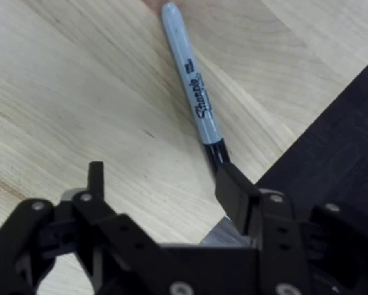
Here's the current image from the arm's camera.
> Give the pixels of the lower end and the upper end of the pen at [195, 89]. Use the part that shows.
[223, 171] and [166, 4]
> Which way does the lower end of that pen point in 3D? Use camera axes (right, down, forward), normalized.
x=0.32, y=0.89, z=0.33
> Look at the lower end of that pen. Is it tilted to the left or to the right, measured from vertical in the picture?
right
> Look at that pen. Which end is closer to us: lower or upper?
upper
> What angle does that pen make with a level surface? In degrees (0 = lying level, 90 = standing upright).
2°
